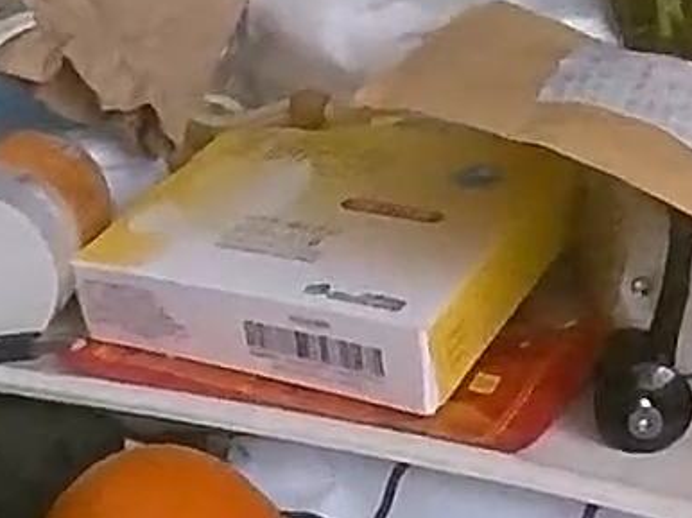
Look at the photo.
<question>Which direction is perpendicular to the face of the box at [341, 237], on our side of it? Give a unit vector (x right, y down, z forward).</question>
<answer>[-0.10, -0.84, -0.54]</answer>
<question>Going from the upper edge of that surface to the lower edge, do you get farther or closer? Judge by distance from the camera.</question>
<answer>closer</answer>
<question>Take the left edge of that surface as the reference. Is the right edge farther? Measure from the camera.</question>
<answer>no</answer>
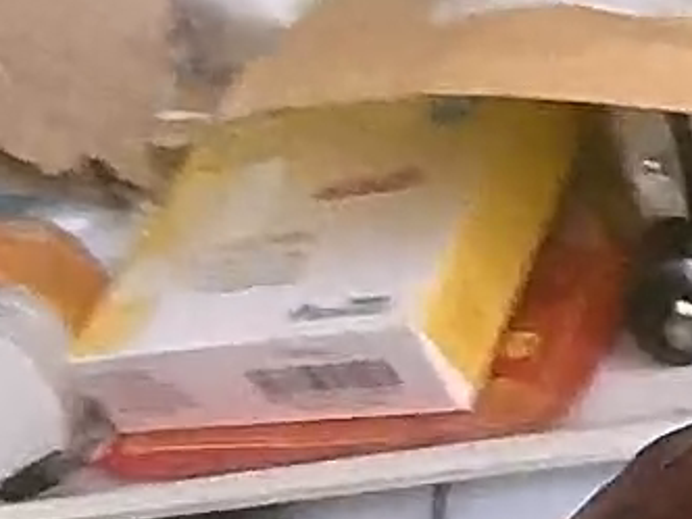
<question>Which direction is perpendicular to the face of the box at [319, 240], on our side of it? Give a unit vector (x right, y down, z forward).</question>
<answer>[-0.47, -0.70, -0.54]</answer>
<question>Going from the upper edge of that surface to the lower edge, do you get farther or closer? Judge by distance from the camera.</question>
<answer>closer</answer>
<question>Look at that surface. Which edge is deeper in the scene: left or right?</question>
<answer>left</answer>
